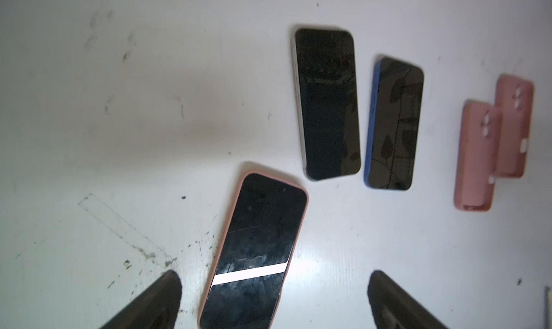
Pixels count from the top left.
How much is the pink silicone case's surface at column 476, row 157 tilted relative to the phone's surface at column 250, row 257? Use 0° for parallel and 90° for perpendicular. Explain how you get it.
Normal (right, down, forward): [0.30, 0.01, -0.95]
Other normal: [0.29, 0.04, -0.96]
Result: 2 degrees
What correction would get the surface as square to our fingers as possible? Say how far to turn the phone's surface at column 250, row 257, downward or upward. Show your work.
Normal (right, down, forward): [0.29, 0.04, -0.96]
Fingers: [-0.02, -0.41, 0.91]
Result: turn it downward by 22 degrees
